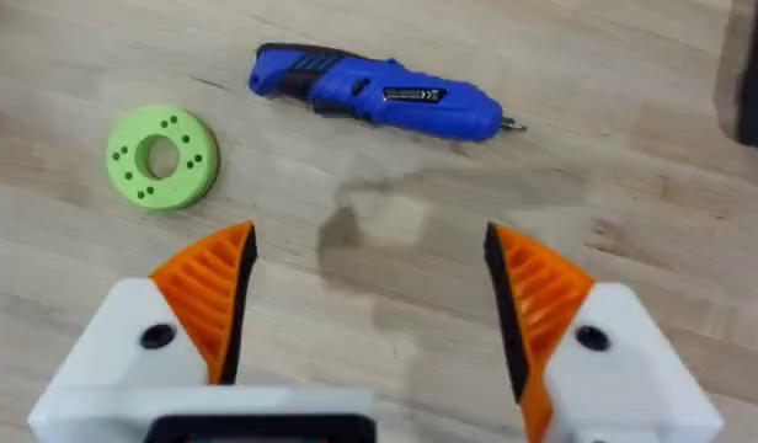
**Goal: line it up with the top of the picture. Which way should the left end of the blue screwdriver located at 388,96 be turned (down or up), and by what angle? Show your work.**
Ends: left 250,62; right 525,129
Result: Turn it 14 degrees down

